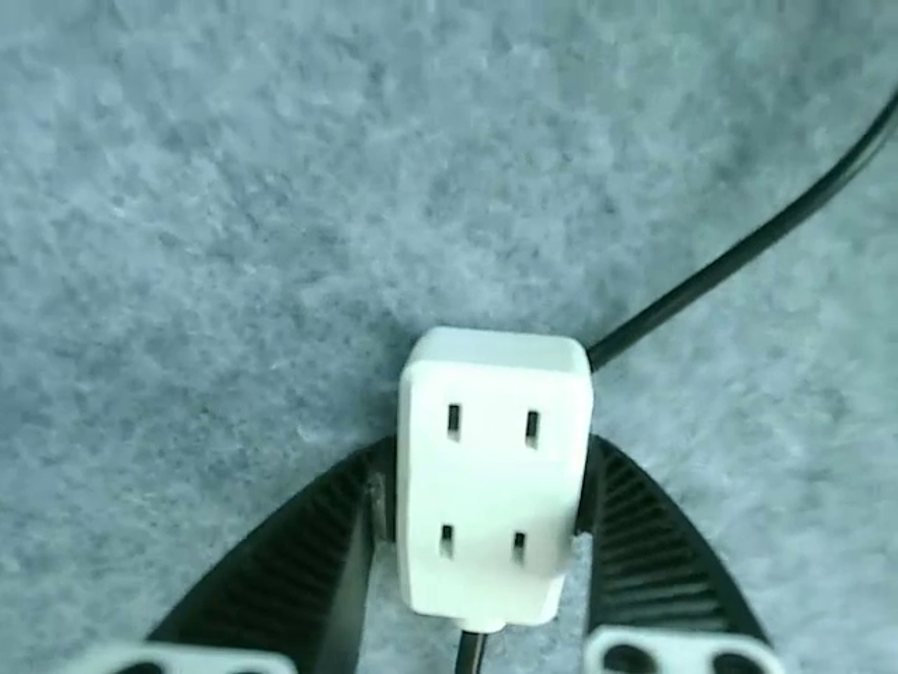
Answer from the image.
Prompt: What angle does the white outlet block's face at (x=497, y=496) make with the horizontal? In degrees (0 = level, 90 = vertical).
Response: 9 degrees

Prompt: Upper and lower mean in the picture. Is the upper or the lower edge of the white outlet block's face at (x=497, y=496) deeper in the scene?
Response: lower

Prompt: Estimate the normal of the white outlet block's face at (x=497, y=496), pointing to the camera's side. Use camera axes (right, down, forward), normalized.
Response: [-0.08, 0.34, -0.94]

